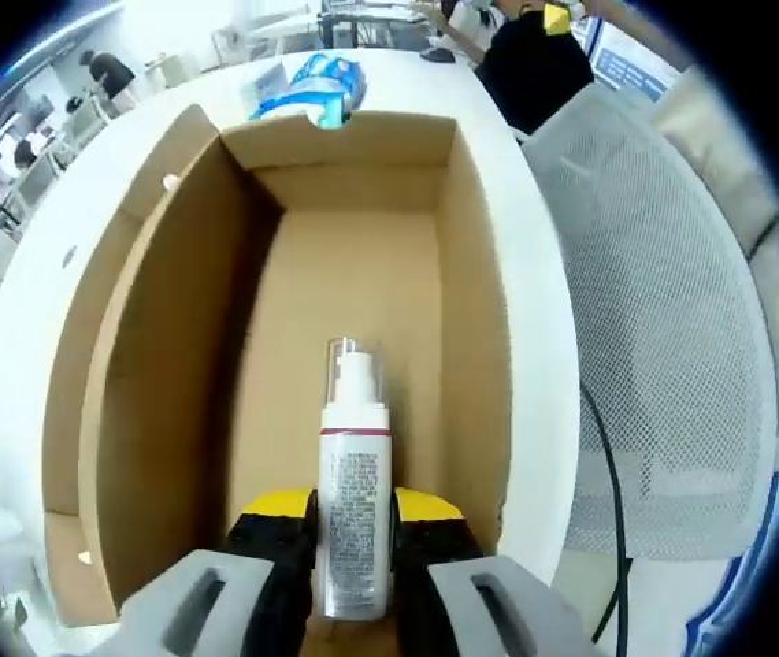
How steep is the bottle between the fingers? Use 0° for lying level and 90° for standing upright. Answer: 12°
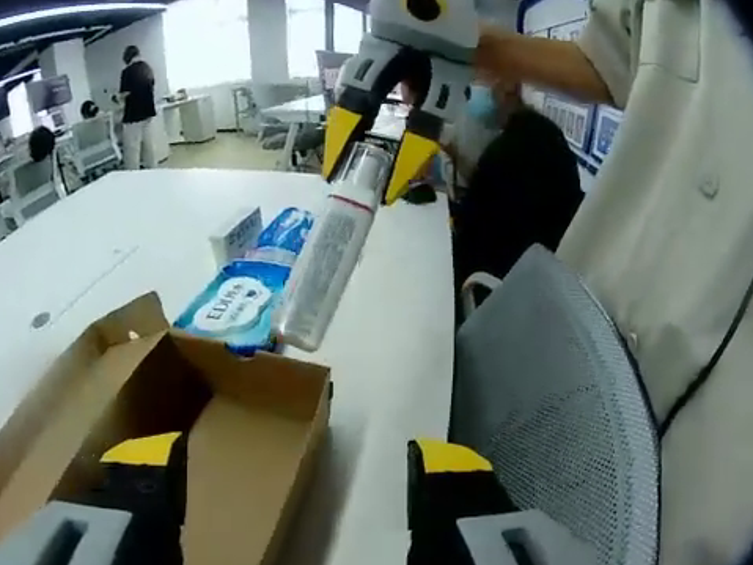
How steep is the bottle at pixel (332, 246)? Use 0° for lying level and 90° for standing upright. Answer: 40°
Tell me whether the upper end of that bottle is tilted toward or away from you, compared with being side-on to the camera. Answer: Away
